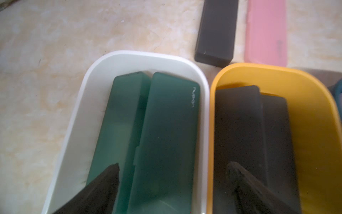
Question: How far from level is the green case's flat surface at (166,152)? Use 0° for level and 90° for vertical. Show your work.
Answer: Normal (right, down, forward): (0.08, -0.24, -0.97)
Up: (0.02, -0.25, -0.97)
Result: 3°

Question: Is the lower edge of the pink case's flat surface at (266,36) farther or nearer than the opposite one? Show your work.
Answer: Normal (right, down, forward): (0.03, -0.26, -0.97)
Result: nearer

